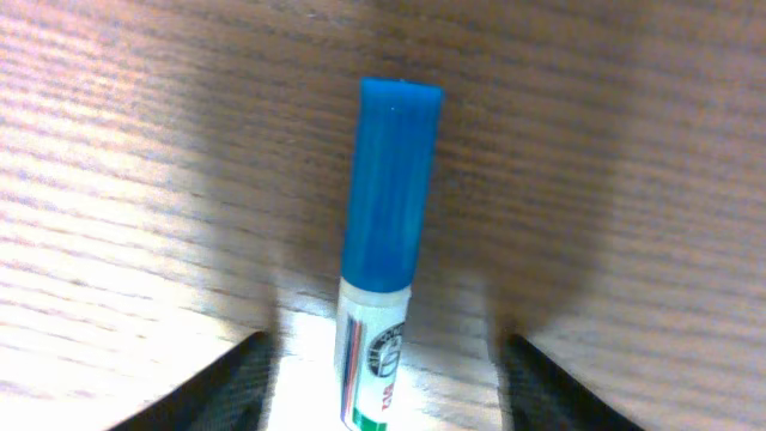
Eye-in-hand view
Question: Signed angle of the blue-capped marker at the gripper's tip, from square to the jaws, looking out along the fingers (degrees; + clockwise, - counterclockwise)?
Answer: 7

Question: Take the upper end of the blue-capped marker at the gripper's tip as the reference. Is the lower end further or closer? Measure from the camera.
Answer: further

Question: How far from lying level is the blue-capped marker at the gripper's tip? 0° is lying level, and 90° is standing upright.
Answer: 4 deg

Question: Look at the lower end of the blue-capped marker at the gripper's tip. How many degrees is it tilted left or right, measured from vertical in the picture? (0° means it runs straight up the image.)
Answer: 8 deg left

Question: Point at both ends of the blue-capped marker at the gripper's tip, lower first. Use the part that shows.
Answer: (357, 430) and (405, 81)

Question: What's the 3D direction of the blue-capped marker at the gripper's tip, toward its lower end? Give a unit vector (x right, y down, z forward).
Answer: x=-0.13, y=0.95, z=0.28

